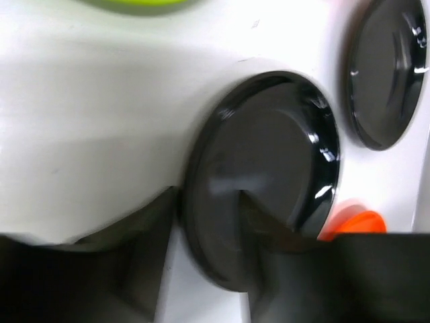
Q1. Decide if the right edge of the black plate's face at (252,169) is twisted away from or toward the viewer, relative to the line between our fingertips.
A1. away from the viewer

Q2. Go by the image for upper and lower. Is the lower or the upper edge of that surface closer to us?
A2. the upper edge

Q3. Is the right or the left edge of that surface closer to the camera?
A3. the left edge

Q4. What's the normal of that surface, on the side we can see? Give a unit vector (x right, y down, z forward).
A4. x=0.56, y=0.20, z=-0.80

